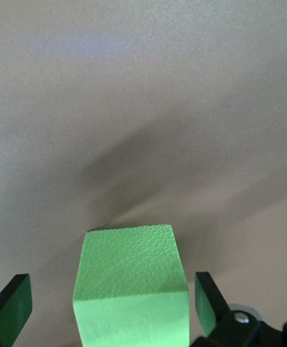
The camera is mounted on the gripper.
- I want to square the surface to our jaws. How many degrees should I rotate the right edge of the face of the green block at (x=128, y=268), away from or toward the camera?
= Turn it away from the camera by 4°.
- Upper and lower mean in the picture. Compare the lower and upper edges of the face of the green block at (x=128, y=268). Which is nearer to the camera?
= Lower.
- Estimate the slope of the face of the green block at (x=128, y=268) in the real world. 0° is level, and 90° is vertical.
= 89°.
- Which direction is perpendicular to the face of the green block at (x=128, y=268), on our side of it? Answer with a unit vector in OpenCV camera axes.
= (-0.06, -0.93, -0.37)
